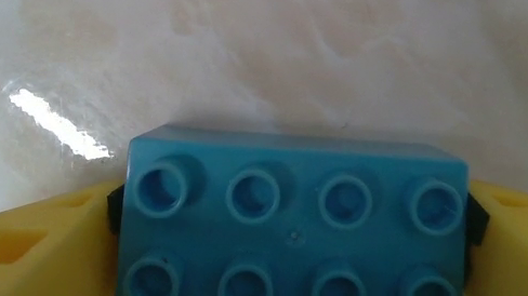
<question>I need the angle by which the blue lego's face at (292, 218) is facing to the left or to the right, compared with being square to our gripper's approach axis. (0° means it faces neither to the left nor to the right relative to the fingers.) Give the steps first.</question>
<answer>Normal (right, down, forward): (0.00, 0.14, -0.99)
Fingers: (0.05, -0.64, 0.77)
Result: To the right by 4°</answer>
